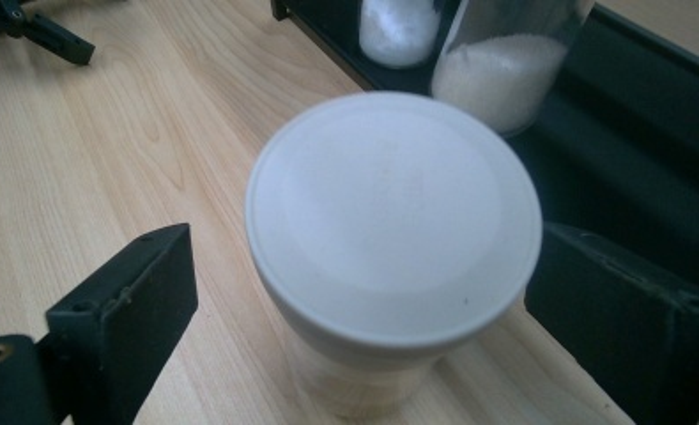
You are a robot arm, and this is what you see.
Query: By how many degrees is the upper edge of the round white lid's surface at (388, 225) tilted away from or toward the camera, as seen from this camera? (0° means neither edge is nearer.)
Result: Away by 26°.
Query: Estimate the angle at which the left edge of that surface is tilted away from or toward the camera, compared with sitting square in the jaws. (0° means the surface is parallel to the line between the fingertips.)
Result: Away by 4°.
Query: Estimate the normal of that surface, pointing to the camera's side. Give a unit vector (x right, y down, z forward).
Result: x=0.00, y=-0.47, z=-0.88
